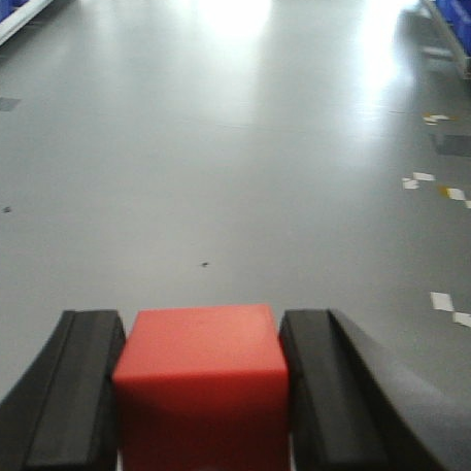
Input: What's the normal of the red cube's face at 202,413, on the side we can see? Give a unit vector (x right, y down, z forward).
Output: [0.08, 0.32, -0.94]
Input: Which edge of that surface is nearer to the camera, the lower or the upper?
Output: upper
